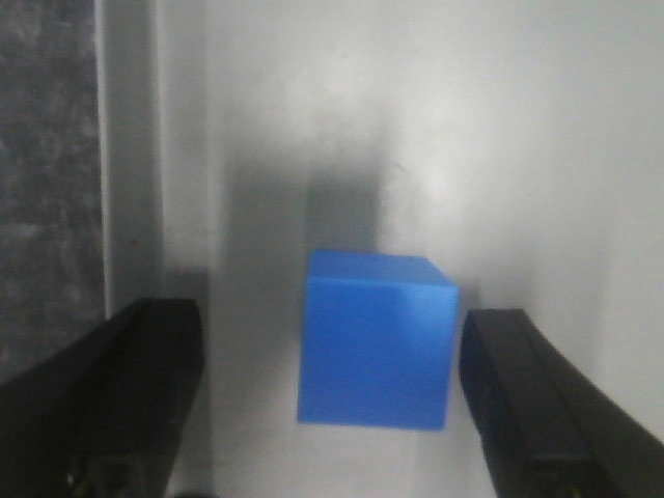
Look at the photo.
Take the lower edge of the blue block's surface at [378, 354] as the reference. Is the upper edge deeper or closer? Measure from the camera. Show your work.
Normal (right, down, forward): (0.00, 0.11, -0.99)
Result: Closer
